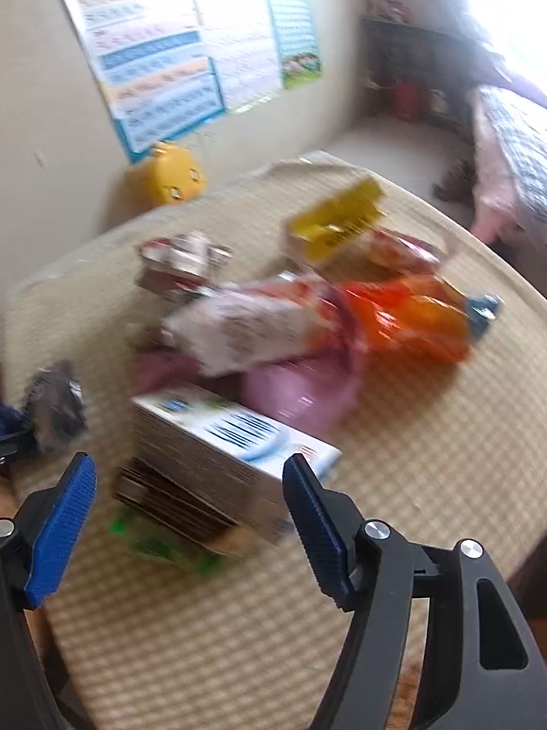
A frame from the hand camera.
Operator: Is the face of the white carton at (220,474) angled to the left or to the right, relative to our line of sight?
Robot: Left.
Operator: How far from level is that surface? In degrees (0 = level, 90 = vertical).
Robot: 51°.
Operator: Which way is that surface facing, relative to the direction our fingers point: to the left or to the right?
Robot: Left.
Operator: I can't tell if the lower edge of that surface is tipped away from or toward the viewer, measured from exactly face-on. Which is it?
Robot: Away.
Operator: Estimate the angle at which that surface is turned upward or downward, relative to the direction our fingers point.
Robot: 2° down.
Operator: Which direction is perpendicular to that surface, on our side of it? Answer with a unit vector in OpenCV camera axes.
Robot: (-0.45, 0.20, -0.87)
